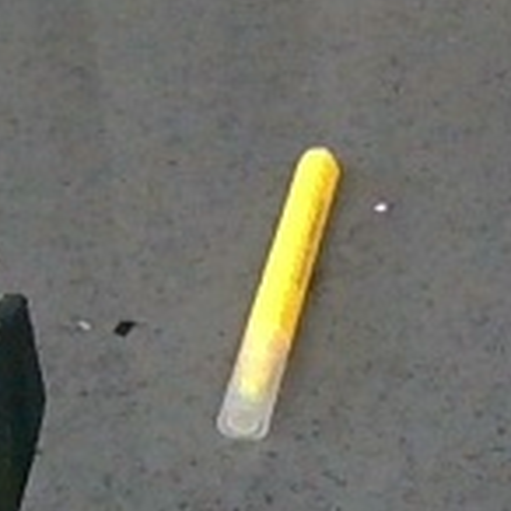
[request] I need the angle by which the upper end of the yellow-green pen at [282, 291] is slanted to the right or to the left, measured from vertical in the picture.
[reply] right by 17 deg
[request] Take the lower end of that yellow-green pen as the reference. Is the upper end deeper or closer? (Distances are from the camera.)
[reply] deeper
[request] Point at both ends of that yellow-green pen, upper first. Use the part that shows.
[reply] [325, 149] and [237, 439]
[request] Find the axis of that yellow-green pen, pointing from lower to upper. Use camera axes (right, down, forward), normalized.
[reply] [0.22, -0.69, 0.69]
